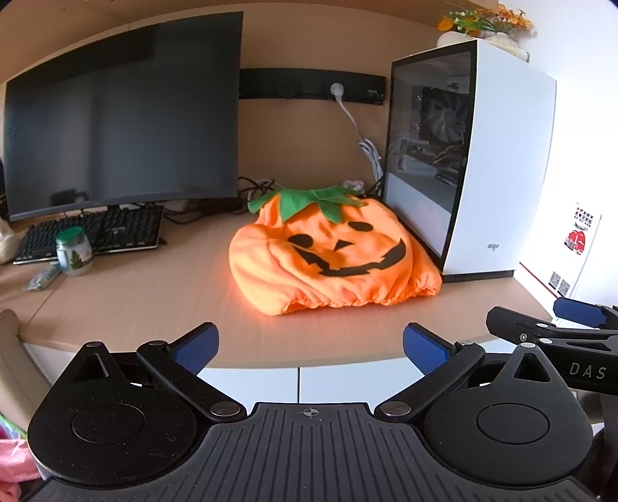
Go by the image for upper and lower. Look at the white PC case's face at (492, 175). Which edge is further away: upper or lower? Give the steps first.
Normal (right, down, forward): [0.10, 0.49, -0.87]
Result: lower
